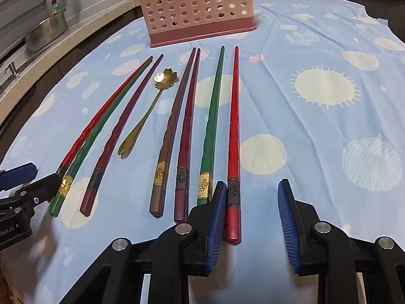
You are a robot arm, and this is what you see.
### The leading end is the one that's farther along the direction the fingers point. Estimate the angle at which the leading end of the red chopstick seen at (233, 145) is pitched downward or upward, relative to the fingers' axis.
32° up

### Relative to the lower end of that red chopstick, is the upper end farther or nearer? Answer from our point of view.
farther

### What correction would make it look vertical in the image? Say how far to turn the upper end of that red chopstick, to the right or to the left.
turn it 1° left

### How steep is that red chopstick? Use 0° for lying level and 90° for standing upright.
0°

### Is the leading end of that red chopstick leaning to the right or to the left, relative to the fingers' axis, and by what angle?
3° left

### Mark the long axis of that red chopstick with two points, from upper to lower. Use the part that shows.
(236, 46) and (233, 244)

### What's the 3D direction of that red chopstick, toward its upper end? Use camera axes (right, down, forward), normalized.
x=0.11, y=-0.78, z=0.62

